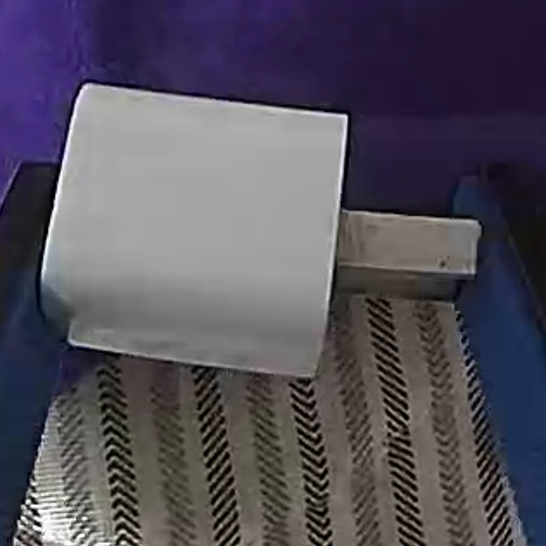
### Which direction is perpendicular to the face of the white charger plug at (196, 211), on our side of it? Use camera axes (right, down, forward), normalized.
[0.02, -0.22, -0.98]

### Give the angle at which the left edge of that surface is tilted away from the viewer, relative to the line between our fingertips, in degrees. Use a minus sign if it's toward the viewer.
0

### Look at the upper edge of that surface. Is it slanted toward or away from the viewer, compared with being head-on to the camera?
Away.

